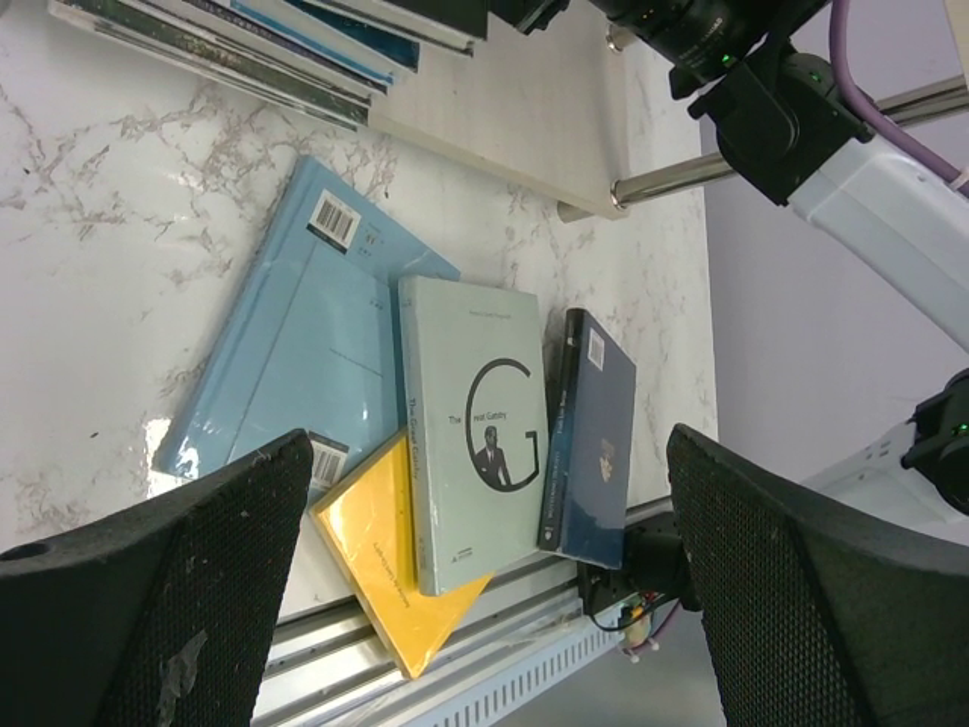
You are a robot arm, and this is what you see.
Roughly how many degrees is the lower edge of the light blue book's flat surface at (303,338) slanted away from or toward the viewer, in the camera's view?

7 degrees toward

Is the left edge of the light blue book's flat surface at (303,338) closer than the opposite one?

Yes

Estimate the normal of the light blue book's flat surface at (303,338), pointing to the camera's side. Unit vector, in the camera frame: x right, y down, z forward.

x=0.69, y=-0.08, z=-0.72

